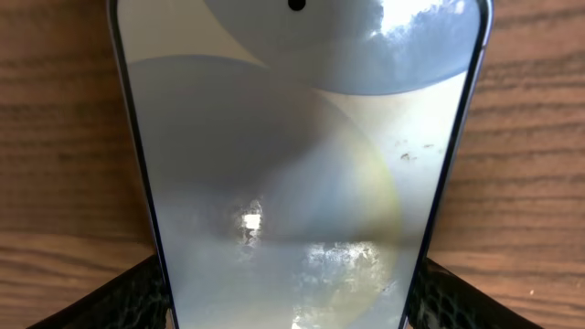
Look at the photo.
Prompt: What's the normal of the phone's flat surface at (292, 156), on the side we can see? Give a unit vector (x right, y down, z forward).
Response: [-0.03, 0.42, -0.91]

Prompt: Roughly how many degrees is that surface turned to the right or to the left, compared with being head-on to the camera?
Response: 2 degrees to the left

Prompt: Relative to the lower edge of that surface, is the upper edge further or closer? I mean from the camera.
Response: closer

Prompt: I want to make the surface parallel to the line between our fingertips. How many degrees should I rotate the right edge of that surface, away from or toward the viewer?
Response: turn it 2 degrees away from the viewer

